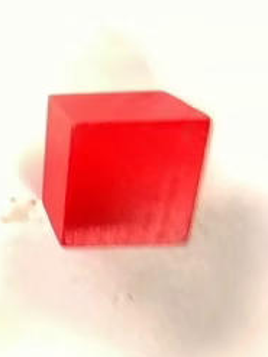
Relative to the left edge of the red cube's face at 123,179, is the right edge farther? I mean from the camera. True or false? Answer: true
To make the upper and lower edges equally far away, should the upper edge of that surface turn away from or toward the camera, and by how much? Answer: turn it 22 degrees away from the camera
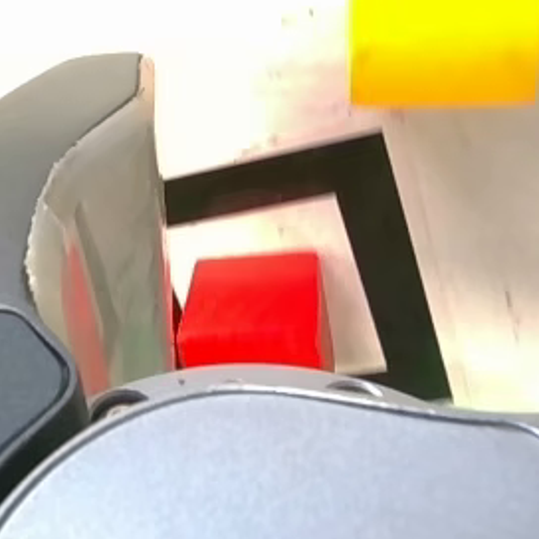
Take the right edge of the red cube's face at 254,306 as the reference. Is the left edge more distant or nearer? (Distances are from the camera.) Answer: more distant
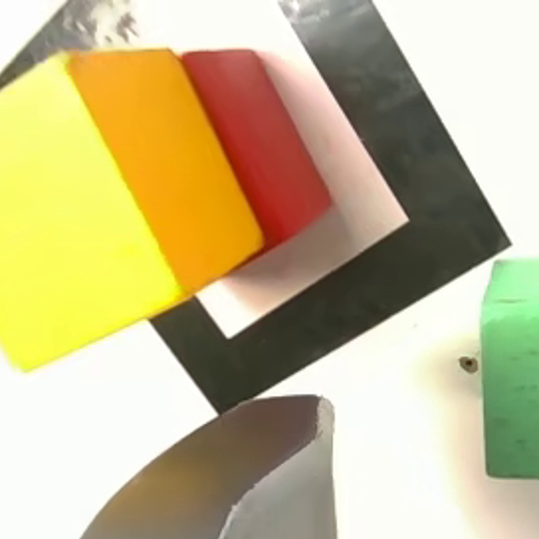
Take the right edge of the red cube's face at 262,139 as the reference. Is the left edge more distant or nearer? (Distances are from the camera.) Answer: nearer
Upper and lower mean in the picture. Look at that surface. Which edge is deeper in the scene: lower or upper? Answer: upper
